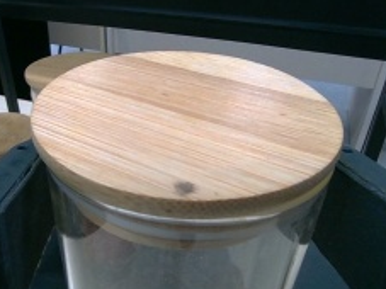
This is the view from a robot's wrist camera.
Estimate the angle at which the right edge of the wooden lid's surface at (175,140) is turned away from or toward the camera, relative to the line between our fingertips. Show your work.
Normal (right, down, forward): x=0.08, y=-0.82, z=-0.57
Line between the fingertips: x=0.99, y=0.00, z=0.14
Result: 0°
